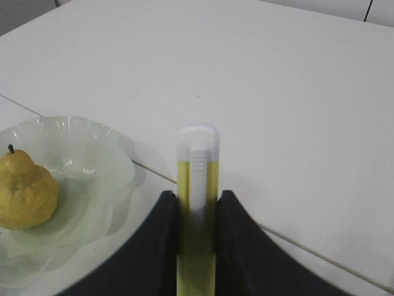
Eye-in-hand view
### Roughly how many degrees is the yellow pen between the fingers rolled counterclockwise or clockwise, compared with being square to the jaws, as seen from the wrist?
2° clockwise.

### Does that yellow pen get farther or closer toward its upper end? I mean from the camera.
Closer.

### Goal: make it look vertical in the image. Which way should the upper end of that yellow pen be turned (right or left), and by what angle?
Turn it 2° left.

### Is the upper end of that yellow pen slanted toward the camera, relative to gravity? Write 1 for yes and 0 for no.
0

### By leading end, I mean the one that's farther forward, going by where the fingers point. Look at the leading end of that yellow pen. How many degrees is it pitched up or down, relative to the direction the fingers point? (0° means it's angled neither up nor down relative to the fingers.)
74° up.

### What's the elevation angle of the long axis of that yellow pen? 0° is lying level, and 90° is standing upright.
52°.

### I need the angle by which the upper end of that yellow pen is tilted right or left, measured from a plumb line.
8° right.

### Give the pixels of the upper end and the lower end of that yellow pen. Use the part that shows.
199,124 and 194,295

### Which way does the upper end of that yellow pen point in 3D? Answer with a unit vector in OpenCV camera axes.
[0.03, -0.98, -0.19]

